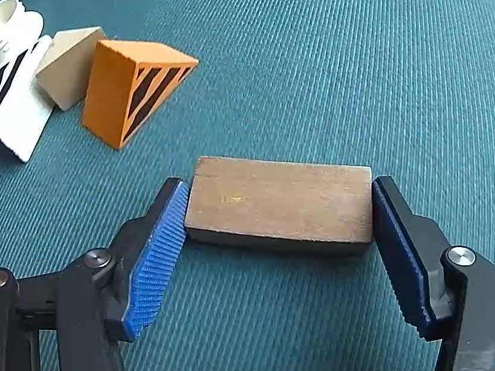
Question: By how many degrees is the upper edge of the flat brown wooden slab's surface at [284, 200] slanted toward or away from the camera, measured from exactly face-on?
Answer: 22° away

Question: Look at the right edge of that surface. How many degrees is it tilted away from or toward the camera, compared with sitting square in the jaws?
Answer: 3° toward

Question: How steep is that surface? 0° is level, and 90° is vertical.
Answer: 3°

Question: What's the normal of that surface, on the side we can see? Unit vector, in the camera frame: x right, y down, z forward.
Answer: [-0.12, -0.42, -0.90]

